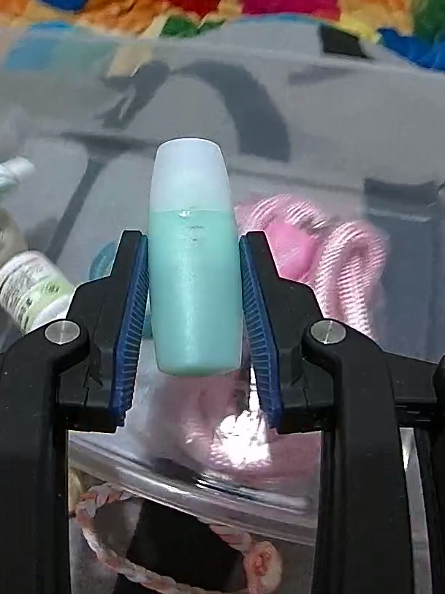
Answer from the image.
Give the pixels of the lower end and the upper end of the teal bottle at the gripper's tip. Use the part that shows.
198,377 and 186,137
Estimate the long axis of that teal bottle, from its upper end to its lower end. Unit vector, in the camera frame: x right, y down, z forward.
[0.08, 0.95, -0.31]
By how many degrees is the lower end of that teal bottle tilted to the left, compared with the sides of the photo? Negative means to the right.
-3
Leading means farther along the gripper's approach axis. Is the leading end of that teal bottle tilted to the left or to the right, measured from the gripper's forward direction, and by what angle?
left by 3°
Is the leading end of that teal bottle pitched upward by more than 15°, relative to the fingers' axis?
yes
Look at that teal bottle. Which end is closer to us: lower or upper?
lower
